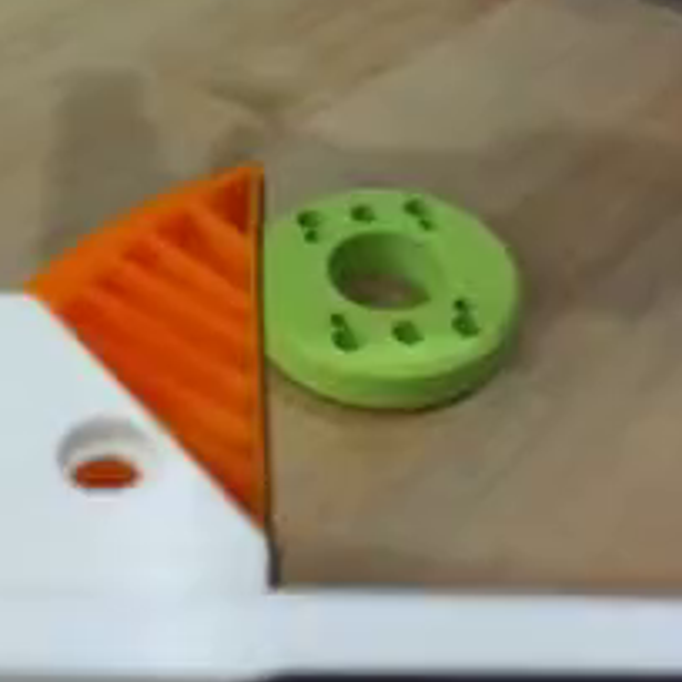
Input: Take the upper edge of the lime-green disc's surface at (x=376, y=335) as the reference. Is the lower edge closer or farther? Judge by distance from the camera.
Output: closer
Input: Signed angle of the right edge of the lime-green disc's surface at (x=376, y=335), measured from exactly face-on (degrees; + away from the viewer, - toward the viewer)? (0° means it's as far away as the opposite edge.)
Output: 7
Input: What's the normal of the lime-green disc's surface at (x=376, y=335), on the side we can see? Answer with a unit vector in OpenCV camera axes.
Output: x=0.07, y=-0.69, z=-0.72
